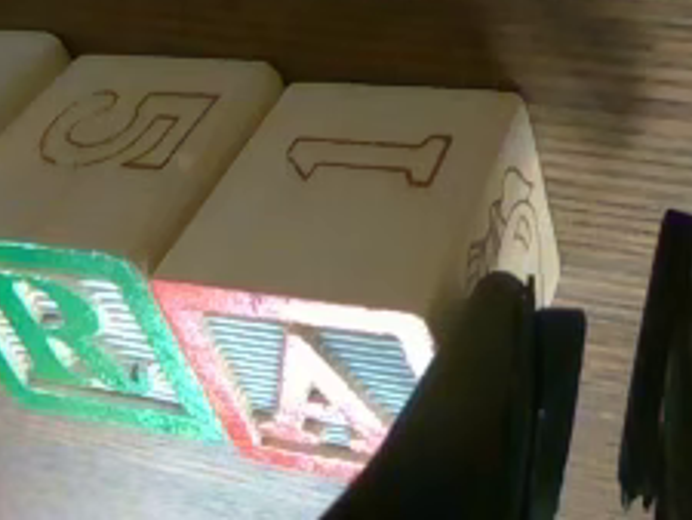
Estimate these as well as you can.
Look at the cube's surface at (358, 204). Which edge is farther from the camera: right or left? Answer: left
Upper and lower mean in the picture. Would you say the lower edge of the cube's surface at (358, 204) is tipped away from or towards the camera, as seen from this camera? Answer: towards
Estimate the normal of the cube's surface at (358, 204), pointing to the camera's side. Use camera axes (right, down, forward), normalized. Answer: x=-0.25, y=-0.65, z=-0.71
